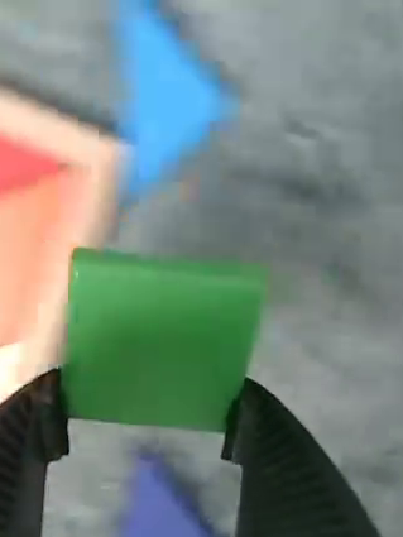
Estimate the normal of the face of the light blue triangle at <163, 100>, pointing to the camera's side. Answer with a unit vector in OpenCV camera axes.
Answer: x=0.04, y=0.21, z=-0.98
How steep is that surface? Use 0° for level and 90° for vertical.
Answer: 5 degrees.
